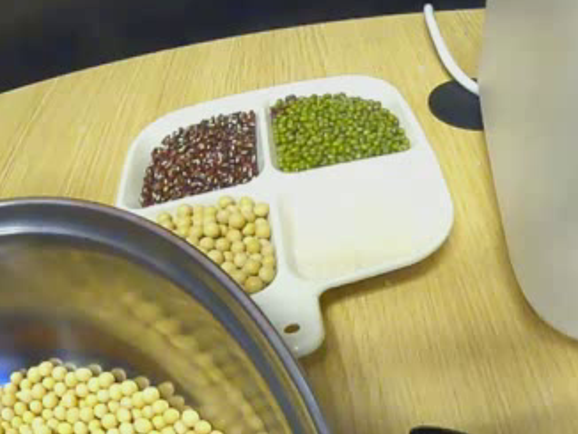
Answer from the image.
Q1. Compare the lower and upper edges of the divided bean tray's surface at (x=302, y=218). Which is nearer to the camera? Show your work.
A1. Normal (right, down, forward): x=-0.21, y=-0.70, z=-0.69
Result: lower

